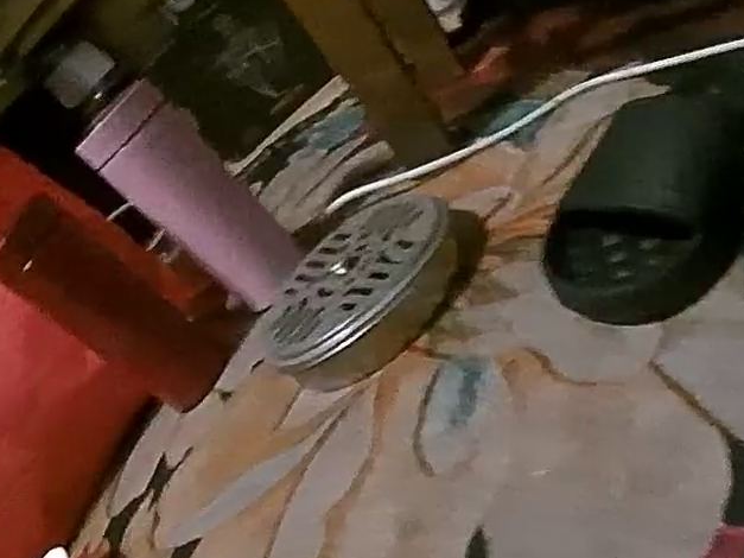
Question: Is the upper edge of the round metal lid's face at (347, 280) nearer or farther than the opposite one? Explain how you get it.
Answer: Normal (right, down, forward): [-0.60, -0.68, -0.43]
Result: farther

